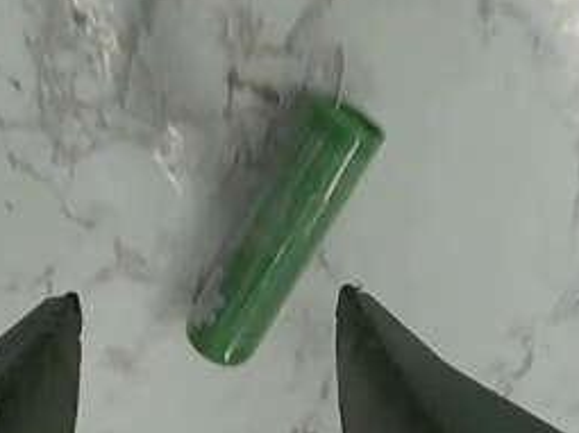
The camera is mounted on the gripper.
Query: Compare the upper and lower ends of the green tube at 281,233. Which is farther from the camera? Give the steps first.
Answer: Ends: upper 353,107; lower 209,359
Axis, lower to upper (right, down, forward): (0.47, -0.83, -0.29)
Result: Lower.
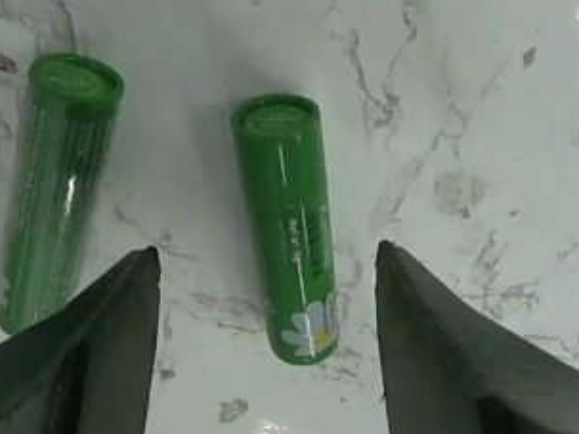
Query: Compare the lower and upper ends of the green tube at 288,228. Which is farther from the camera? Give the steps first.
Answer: Ends: upper 270,95; lower 306,364
Axis, lower to upper (right, down, forward): (-0.11, -0.81, -0.57)
Result: Lower.
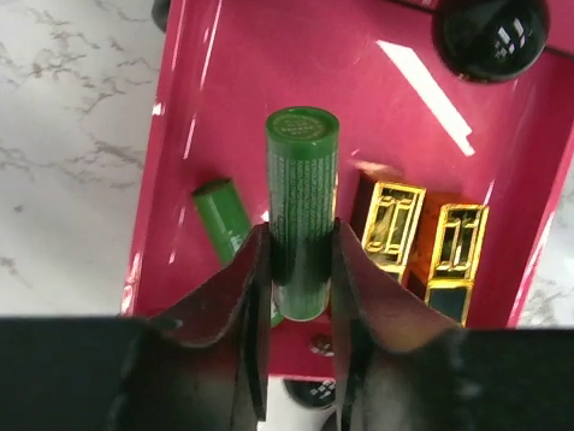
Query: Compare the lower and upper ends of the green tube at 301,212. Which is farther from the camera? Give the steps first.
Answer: Ends: upper 299,107; lower 302,320
Axis, lower to upper (right, down, forward): (-0.03, -0.79, -0.61)
Result: Lower.
